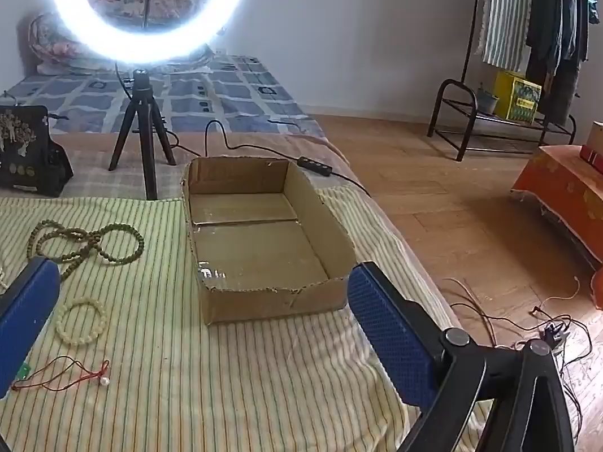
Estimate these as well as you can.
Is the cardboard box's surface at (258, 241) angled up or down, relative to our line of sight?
up
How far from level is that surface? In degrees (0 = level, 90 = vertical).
2 deg
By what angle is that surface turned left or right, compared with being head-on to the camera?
right by 11 deg
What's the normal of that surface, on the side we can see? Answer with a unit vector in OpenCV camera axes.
[0.18, -0.79, -0.59]
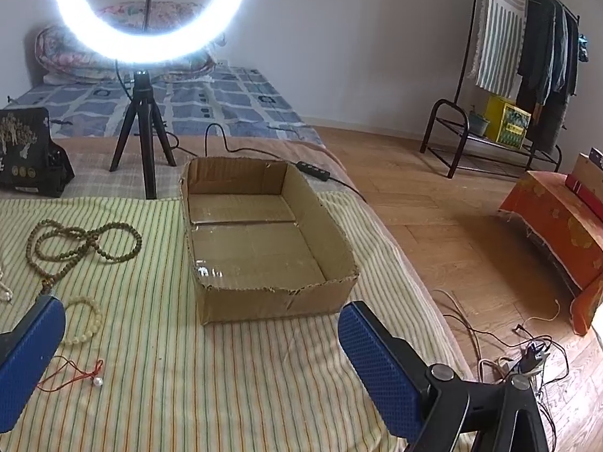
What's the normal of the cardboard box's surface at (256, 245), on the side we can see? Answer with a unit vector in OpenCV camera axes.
[0.22, -0.80, -0.56]
